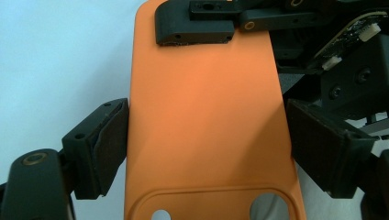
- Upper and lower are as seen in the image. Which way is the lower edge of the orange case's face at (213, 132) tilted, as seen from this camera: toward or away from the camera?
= toward
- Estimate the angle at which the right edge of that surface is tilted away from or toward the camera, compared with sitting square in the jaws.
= 0°
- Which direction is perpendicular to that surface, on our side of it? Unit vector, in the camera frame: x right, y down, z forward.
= x=0.00, y=-0.27, z=-0.96
